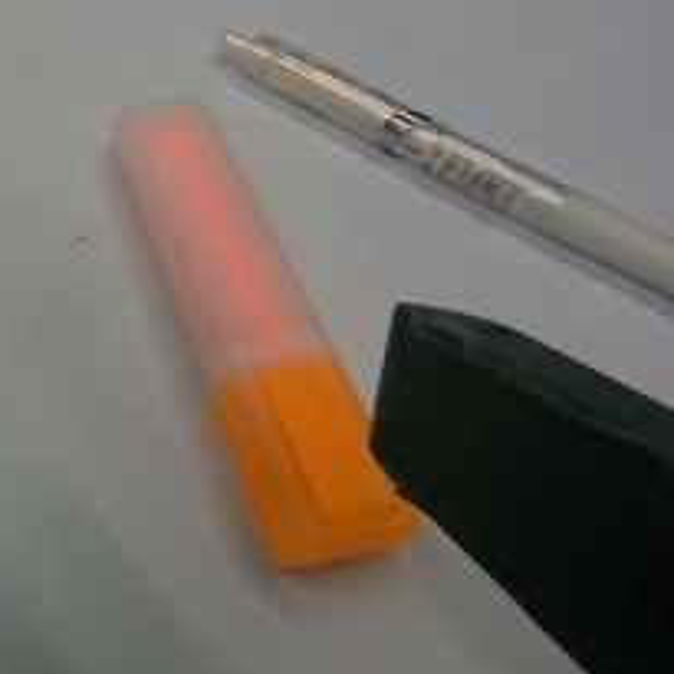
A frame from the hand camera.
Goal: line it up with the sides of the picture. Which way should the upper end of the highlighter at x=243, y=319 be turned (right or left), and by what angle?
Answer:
turn it right by 23 degrees
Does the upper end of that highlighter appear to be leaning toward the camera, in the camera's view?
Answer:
nope
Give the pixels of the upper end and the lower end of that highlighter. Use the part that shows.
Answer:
x=152, y=100 and x=345, y=563
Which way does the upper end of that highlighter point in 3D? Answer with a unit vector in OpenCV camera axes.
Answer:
[-0.37, -0.85, 0.38]
